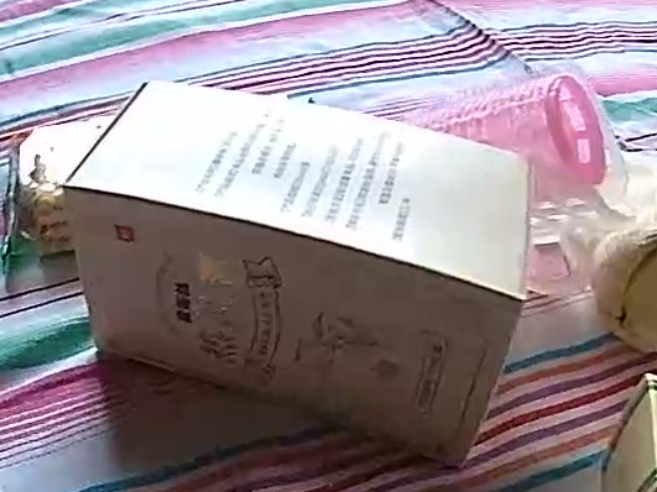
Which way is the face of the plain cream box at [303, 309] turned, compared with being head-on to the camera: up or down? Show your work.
Normal (right, down, forward): (-0.26, 0.55, -0.80)
Result: Down
